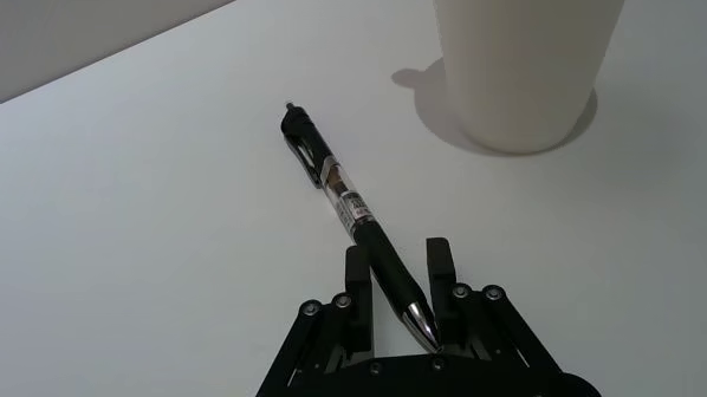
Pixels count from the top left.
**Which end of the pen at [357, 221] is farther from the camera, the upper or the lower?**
Upper

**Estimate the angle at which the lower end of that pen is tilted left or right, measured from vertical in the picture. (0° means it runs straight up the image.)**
Right by 33 degrees

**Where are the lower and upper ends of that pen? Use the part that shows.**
[439, 349] and [284, 105]

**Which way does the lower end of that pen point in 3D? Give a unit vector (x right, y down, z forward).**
x=0.44, y=0.65, z=-0.62

